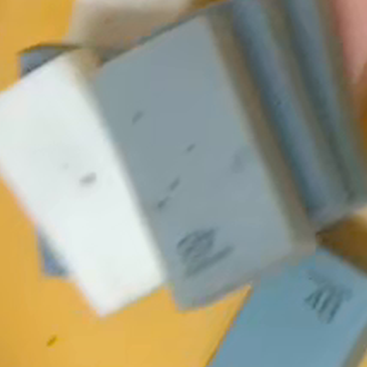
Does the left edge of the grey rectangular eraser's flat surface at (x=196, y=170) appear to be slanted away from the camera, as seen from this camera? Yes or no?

Yes

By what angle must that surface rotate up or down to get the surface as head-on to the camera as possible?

Turn it down by 5°

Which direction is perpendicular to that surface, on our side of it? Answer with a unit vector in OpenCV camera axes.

[-0.53, -0.06, -0.84]

